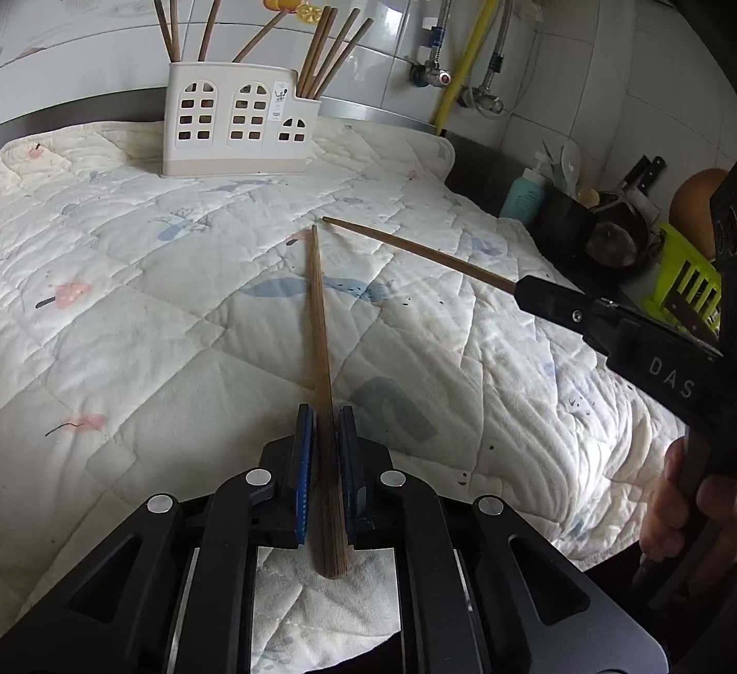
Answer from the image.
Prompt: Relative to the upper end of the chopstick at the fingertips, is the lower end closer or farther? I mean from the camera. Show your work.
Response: Ends: lower (336, 578); upper (312, 224)
Axis, upper to lower (right, down, forward): (0.15, 0.69, -0.71)
Result: closer

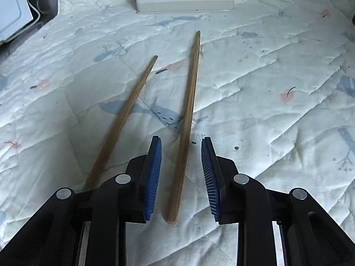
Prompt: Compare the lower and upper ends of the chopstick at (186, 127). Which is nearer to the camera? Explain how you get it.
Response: Ends: upper (198, 30); lower (172, 223)
Axis, lower to upper (right, down, forward): (0.14, -0.82, 0.55)
Result: the lower end

